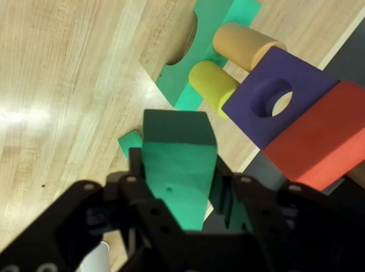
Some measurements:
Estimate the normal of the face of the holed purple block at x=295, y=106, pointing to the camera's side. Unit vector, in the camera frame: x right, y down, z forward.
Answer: x=-0.72, y=-0.32, z=-0.61
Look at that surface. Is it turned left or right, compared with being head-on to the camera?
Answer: Left
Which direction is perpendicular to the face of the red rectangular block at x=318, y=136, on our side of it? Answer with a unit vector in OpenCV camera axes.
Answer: x=-0.65, y=-0.36, z=-0.67
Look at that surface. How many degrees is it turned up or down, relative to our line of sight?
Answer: 23° up
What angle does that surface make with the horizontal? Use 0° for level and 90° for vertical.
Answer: 89°
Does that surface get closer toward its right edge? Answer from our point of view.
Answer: Yes
